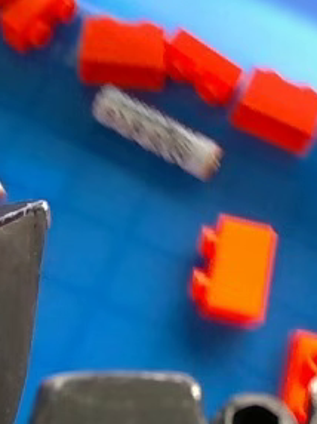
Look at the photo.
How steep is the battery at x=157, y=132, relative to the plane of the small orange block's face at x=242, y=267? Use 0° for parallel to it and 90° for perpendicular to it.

3°

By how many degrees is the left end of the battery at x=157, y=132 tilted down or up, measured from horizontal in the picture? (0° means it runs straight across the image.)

Up by 29°

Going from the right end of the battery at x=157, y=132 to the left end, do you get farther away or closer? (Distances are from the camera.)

Farther away

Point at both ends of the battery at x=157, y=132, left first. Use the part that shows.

x=95, y=97 and x=218, y=167

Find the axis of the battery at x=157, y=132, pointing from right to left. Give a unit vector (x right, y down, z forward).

[-0.86, -0.50, 0.12]

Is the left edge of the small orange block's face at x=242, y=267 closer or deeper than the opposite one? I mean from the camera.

Closer

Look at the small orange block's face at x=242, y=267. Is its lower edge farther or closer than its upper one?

Closer

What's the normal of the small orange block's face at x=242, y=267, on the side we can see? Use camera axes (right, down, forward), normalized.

[0.14, -0.36, -0.92]

